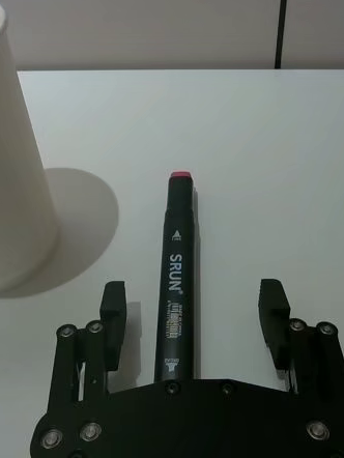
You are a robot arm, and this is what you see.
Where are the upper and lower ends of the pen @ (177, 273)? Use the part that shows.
(179, 171) and (175, 382)

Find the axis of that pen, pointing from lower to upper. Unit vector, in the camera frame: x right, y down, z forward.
(0.03, -0.75, 0.66)

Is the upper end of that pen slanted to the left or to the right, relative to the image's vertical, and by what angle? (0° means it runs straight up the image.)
To the right by 1°

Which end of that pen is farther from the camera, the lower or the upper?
The upper end

